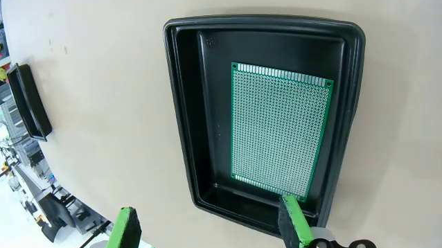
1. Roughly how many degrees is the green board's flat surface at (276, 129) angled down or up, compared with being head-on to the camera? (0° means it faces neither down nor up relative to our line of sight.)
28° down
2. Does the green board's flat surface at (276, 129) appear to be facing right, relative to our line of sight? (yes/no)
no
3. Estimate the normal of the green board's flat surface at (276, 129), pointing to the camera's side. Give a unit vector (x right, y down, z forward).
[-0.49, 0.43, -0.75]
